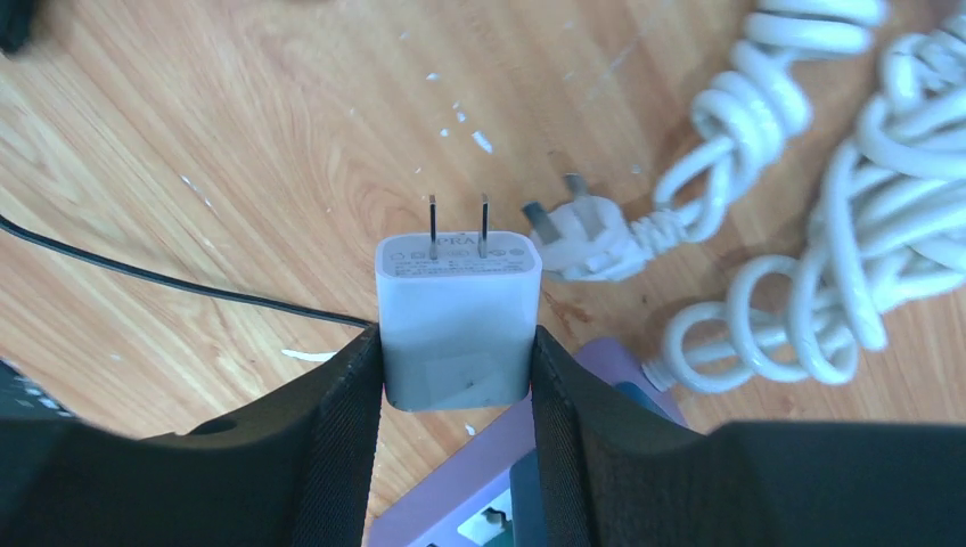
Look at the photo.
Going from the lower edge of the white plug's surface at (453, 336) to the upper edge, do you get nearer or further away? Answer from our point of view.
nearer
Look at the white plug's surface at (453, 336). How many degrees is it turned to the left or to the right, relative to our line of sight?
4° right
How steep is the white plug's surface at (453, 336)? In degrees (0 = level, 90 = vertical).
5°
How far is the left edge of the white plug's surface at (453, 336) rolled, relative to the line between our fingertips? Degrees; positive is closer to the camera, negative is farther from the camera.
6
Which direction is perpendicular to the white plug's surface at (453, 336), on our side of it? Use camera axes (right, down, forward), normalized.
[0.12, 0.44, -0.89]
